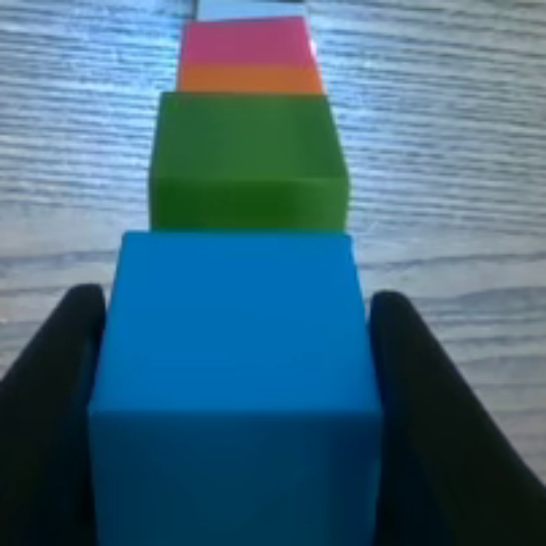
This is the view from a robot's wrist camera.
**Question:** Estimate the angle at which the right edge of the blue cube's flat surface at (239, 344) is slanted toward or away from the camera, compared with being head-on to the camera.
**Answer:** Away from the camera by 1°

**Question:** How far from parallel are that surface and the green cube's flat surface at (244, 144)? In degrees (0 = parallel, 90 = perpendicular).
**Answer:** 3°

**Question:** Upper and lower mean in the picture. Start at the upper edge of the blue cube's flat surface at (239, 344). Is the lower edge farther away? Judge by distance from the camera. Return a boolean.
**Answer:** False

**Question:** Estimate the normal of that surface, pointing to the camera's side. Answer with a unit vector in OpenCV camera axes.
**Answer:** [0.03, -0.74, -0.67]

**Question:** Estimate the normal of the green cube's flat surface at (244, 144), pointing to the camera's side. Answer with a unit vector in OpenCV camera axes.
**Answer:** [0.03, -0.78, -0.63]

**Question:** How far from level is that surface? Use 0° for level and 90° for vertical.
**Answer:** 85°

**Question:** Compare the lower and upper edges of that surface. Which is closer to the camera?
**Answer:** The lower edge

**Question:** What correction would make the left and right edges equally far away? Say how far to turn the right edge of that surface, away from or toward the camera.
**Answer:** Turn it toward the camera by 1°

